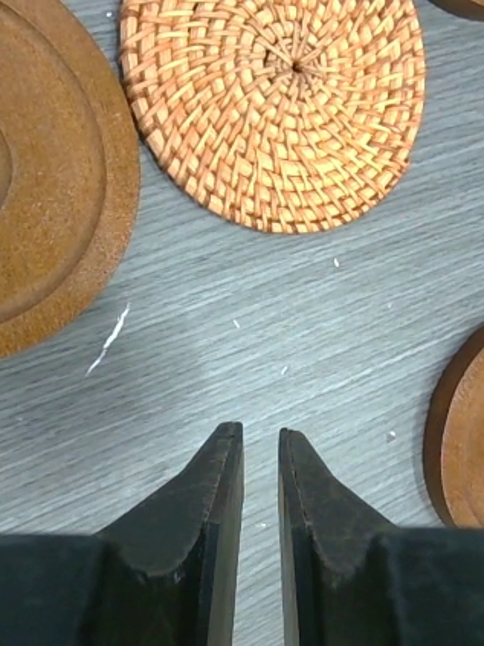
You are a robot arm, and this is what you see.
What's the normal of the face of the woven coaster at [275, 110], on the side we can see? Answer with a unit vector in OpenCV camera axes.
[0.35, 0.07, -0.93]
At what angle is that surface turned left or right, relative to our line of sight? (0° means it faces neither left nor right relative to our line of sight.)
Right by 25 deg.
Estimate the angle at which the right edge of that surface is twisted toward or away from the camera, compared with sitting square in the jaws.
Away by 23 deg.
